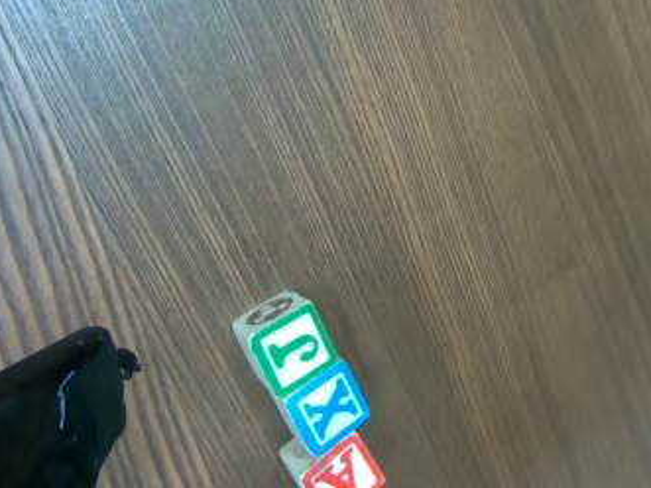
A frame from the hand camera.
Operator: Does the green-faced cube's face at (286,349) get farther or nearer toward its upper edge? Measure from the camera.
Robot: nearer
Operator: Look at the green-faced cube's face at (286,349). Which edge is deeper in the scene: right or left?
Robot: the right edge
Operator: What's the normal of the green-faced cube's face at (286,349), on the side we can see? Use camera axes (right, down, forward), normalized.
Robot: x=0.34, y=0.09, z=-0.94
